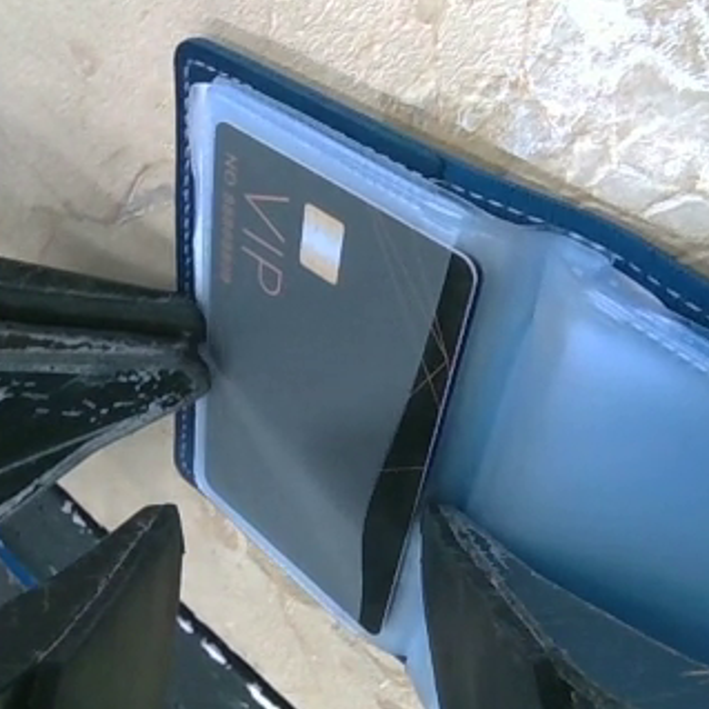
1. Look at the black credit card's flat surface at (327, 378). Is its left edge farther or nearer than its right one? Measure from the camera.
farther
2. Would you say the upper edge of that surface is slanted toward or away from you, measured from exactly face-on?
toward
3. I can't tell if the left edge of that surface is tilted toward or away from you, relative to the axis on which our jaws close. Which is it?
away
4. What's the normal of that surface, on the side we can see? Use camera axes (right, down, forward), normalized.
(-0.69, 0.34, -0.64)
